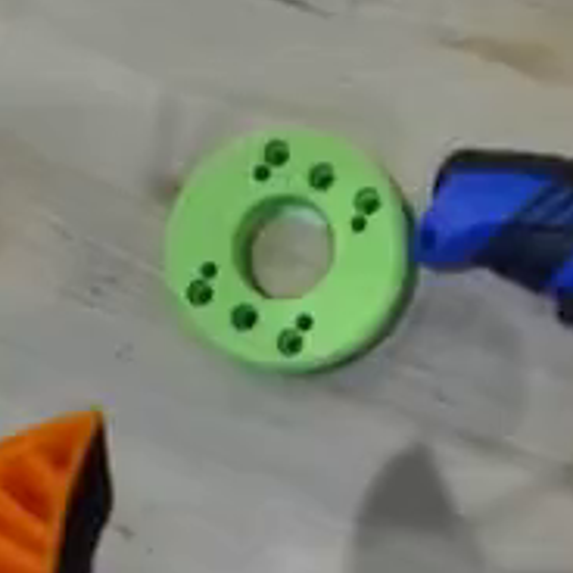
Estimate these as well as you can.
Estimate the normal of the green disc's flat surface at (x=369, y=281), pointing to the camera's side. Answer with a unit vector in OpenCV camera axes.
x=-0.23, y=-0.16, z=-0.96
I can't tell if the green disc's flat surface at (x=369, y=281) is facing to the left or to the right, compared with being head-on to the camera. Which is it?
left
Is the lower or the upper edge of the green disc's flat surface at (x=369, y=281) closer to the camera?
lower
